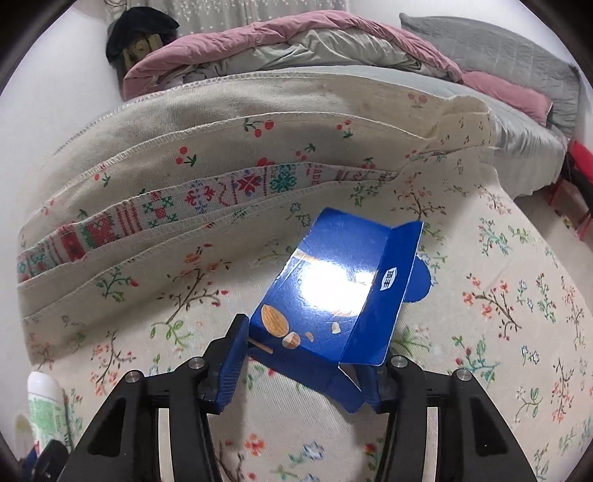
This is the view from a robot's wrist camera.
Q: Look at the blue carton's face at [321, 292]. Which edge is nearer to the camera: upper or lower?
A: lower
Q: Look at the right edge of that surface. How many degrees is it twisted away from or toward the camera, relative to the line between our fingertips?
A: toward by 8°
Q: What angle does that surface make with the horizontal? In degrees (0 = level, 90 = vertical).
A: 4°
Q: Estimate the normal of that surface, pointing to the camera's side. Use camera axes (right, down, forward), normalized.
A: (-0.14, -0.66, -0.74)
